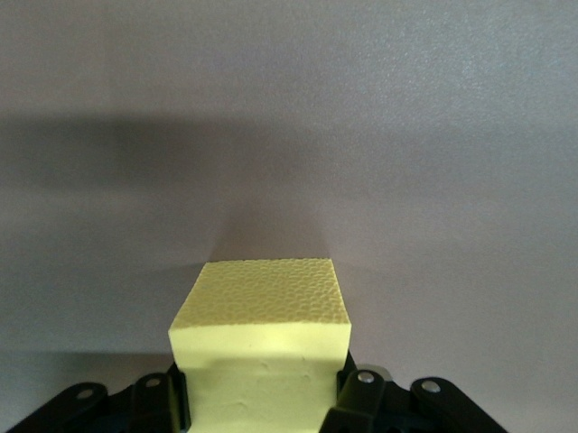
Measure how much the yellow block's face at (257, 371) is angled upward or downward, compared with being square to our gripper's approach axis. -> Down by 7 deg.
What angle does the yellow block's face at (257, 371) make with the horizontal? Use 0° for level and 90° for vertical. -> 4 deg.
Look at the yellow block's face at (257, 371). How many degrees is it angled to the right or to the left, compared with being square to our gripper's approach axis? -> Right by 1 deg.
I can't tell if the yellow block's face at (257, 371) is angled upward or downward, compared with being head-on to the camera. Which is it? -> Down.
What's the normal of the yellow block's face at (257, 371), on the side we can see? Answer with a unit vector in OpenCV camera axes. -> (0.03, 0.24, -0.97)
